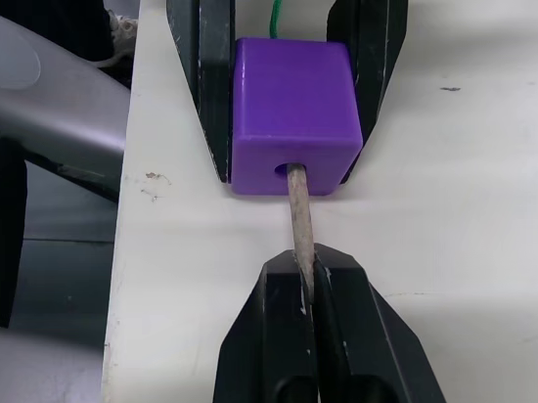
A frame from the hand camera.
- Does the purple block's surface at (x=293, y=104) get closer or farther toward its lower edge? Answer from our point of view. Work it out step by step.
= Normal (right, down, forward): x=0.13, y=-0.39, z=-0.91
Result: closer
